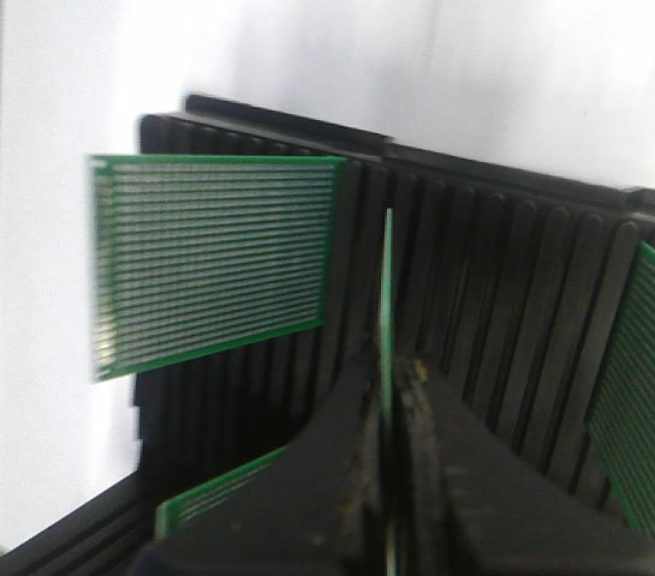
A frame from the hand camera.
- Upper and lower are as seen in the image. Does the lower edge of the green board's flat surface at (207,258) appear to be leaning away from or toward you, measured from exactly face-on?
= away
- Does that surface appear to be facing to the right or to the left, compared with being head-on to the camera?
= right
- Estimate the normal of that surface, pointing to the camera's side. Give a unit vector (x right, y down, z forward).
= [0.65, 0.34, -0.68]
